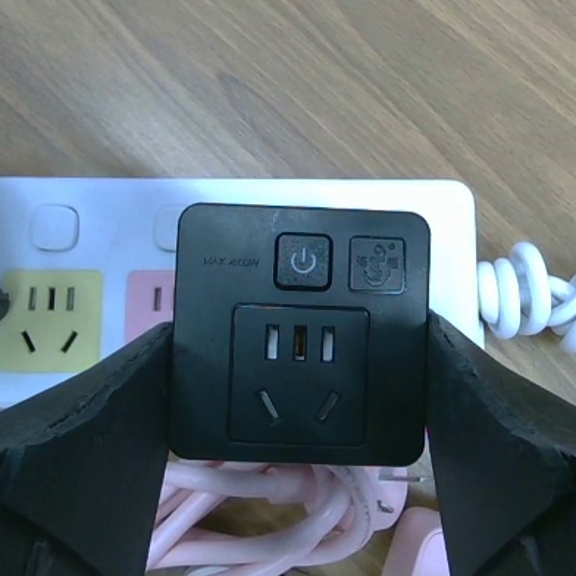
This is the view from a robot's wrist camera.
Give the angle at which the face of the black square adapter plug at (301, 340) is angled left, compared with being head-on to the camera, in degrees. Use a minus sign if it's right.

0

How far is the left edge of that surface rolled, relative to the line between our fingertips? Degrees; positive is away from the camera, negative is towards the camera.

-2

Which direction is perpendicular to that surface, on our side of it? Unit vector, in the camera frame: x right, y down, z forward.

x=-0.02, y=-0.08, z=-1.00

